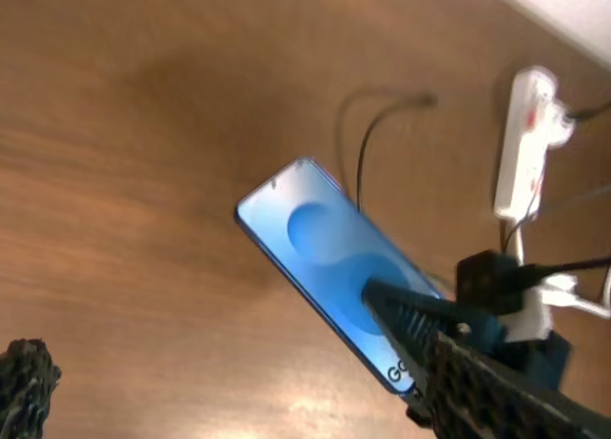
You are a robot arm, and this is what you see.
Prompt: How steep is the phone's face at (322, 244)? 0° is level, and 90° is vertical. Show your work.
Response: Normal (right, down, forward): [0.34, -0.37, -0.87]
Up: [0.52, -0.01, -0.86]
Result: 23 degrees

